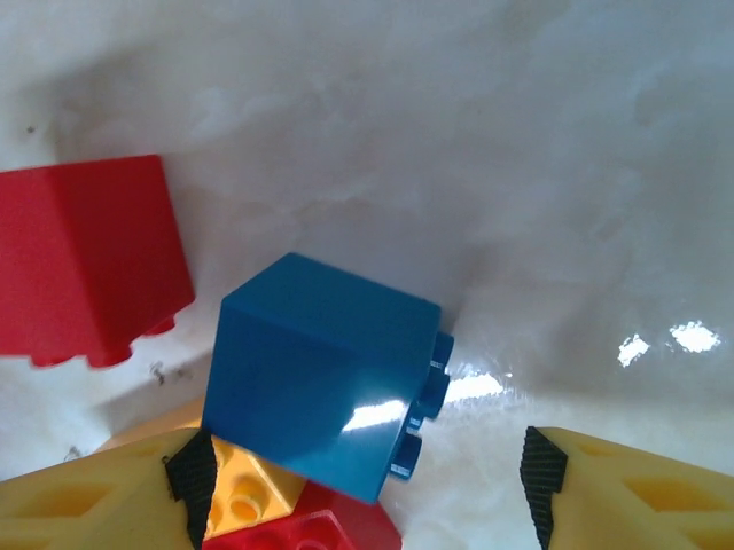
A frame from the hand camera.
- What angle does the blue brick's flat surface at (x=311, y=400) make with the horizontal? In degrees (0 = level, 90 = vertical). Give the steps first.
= Normal (right, down, forward): [-0.16, 0.24, -0.96]
Up: [-0.23, 0.31, -0.92]
Result: 6°
